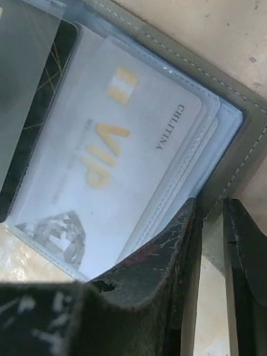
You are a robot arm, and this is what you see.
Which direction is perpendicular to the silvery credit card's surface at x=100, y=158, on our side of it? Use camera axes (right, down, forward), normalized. x=-0.40, y=0.29, z=-0.87
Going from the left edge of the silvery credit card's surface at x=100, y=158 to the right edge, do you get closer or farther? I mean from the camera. Closer.
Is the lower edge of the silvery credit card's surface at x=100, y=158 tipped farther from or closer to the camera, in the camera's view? Farther.
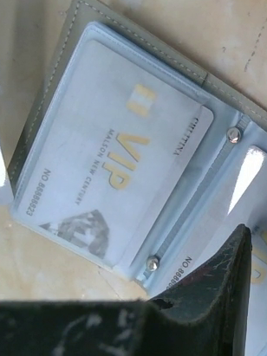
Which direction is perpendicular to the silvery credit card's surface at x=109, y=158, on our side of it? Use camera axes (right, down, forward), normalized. x=-0.36, y=0.32, z=-0.88
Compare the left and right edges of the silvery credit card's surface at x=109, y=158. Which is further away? Left.
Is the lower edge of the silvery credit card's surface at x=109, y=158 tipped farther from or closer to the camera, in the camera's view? Farther.
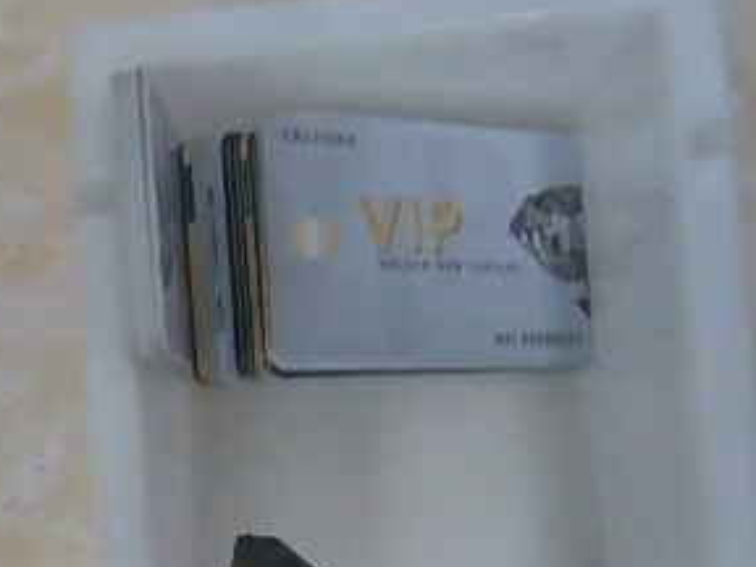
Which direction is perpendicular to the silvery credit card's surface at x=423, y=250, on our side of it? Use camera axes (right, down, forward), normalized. x=0.55, y=-0.14, z=-0.82
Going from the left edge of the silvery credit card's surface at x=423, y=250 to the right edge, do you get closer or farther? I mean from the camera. Farther.
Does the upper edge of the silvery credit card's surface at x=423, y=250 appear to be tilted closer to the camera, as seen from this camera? No.
